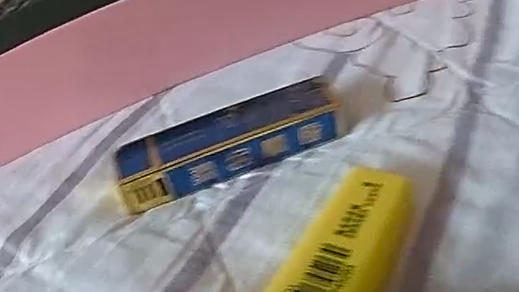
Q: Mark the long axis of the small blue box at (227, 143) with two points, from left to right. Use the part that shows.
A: (117, 185) and (339, 104)
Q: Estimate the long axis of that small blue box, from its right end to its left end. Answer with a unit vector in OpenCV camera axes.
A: [-0.93, 0.34, -0.14]
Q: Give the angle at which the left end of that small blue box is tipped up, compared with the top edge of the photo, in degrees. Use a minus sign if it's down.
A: -20
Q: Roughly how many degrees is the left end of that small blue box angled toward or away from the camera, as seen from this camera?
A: 5° toward
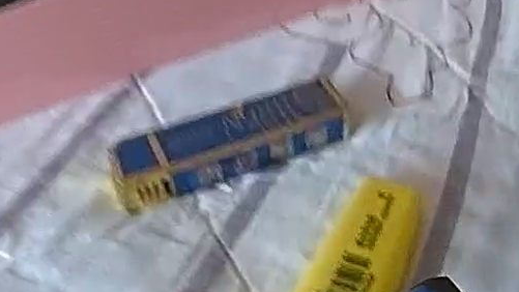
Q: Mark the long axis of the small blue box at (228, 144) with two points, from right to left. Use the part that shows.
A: (346, 105) and (110, 182)
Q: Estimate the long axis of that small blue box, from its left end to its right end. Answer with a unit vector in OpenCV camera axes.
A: [0.92, -0.30, 0.26]
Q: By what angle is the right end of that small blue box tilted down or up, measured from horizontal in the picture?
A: 18° up
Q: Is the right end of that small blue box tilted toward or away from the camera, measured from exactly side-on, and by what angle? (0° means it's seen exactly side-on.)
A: 13° away
